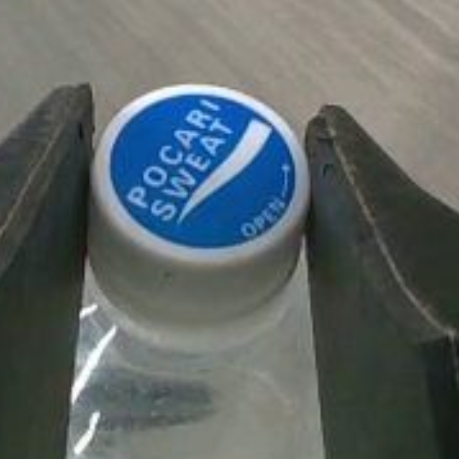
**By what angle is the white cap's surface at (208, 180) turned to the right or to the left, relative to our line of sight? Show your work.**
Normal (right, down, forward): x=0.05, y=-0.54, z=-0.84
Result: 2° right

